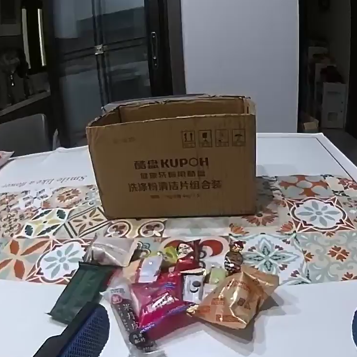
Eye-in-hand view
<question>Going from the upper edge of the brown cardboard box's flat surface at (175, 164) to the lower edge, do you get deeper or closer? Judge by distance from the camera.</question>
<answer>Deeper</answer>
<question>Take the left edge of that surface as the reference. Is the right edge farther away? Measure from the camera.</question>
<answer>No</answer>
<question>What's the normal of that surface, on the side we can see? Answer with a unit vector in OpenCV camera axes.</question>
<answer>x=-0.15, y=0.45, z=-0.88</answer>
